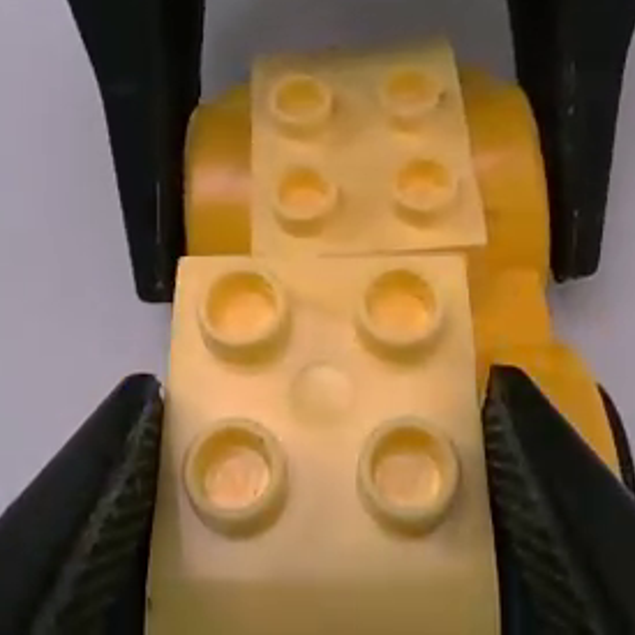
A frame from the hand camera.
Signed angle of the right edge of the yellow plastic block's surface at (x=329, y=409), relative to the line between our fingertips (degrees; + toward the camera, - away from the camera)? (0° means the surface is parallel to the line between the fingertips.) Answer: 1
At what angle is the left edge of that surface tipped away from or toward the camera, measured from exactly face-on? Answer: away by 2°
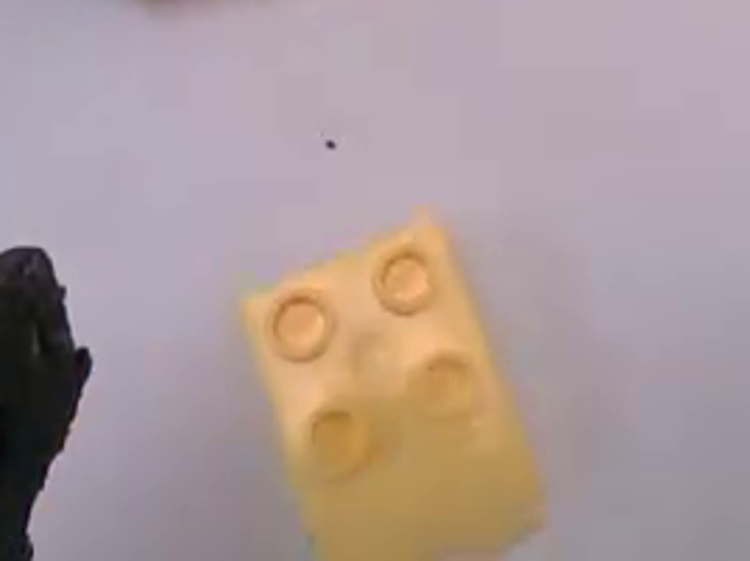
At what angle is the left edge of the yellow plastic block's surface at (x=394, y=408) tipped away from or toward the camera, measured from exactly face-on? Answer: toward by 2°
